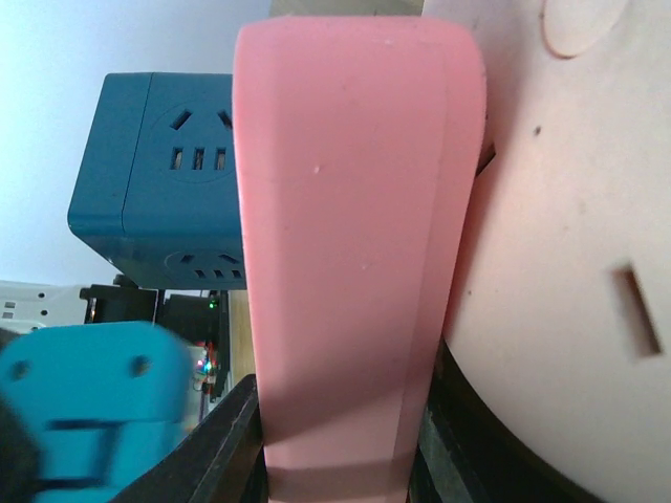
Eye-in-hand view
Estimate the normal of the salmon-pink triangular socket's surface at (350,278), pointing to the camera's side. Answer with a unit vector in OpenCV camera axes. [0.00, 0.47, -0.88]
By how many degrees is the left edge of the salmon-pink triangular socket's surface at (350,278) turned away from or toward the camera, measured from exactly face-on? 2° toward
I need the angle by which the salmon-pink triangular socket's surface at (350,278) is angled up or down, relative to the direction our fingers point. 2° down
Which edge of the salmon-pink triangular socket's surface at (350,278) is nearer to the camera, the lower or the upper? upper
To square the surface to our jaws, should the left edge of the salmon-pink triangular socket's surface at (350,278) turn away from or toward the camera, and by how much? 0°
